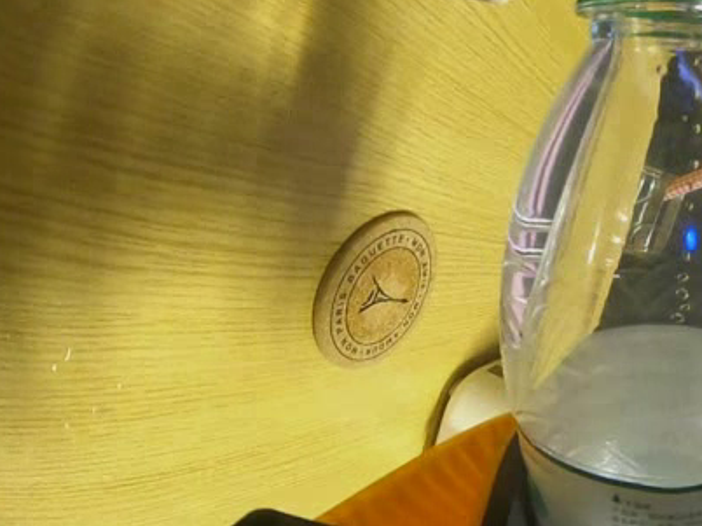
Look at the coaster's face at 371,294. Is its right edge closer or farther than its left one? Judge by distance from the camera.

farther

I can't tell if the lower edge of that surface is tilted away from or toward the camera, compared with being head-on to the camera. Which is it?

away from the camera

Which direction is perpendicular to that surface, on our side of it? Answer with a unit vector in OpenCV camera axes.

x=0.69, y=0.25, z=-0.67

